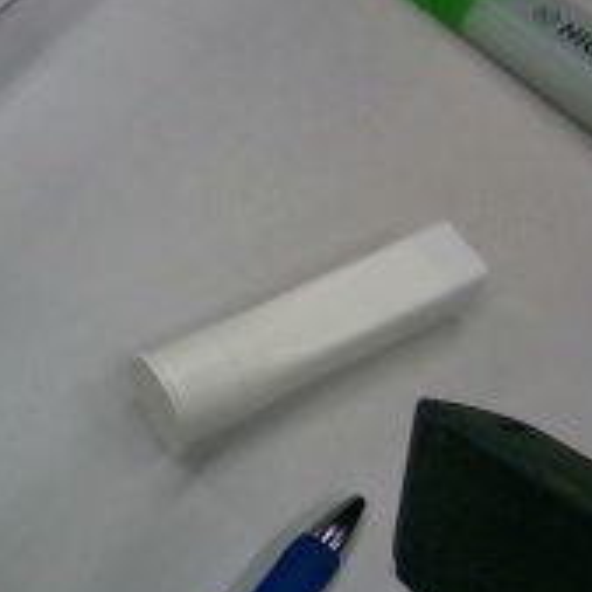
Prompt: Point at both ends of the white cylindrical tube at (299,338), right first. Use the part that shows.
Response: (477,252) and (144,413)

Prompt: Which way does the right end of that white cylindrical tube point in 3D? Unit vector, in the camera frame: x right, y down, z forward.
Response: (0.79, -0.38, 0.48)

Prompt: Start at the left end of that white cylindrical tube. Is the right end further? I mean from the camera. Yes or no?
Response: yes

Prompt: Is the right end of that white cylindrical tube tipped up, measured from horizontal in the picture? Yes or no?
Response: yes

